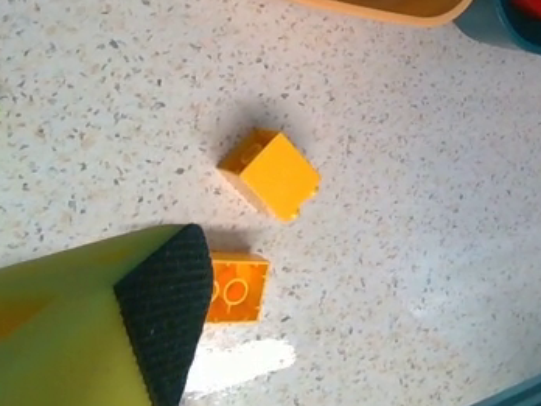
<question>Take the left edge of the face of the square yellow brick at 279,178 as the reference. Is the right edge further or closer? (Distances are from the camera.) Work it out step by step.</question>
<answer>Normal (right, down, forward): x=0.42, y=0.18, z=-0.89
Result: Further.</answer>
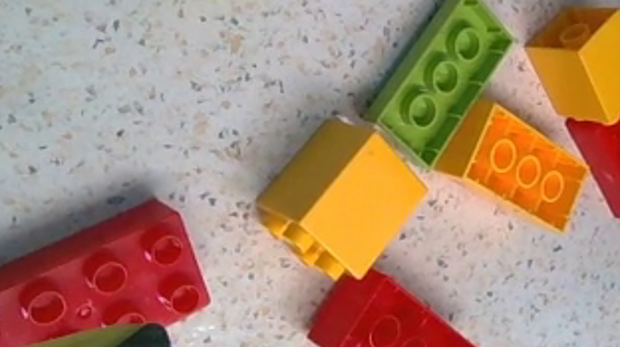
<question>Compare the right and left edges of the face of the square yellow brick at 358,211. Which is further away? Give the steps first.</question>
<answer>Normal (right, down, forward): x=0.46, y=0.17, z=-0.87
Result: The right edge.</answer>
